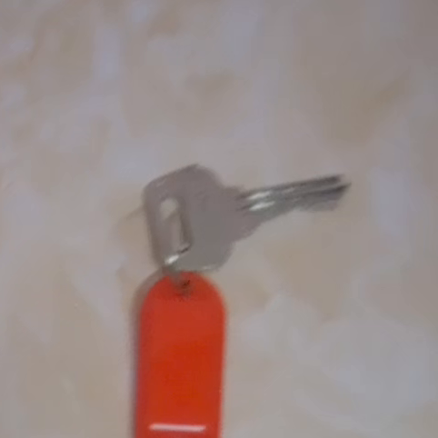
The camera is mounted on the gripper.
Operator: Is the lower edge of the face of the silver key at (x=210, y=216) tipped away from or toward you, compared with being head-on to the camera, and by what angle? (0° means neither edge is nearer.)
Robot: Toward by 27°.
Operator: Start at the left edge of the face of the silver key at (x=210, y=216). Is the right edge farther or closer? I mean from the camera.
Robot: Farther.
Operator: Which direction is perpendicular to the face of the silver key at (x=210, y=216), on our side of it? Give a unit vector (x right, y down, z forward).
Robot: (0.30, -0.43, -0.85)
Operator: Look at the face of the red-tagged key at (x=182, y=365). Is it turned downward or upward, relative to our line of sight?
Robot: Up.
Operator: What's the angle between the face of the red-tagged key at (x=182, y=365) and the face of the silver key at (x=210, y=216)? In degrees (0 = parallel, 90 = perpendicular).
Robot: 3°.
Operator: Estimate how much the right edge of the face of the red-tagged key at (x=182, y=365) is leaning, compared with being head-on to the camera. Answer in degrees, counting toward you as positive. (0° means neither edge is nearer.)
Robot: -15
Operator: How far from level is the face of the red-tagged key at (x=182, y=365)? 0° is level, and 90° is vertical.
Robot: 2°.
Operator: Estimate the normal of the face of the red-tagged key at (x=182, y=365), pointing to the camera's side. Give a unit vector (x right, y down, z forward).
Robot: (0.29, -0.39, -0.87)
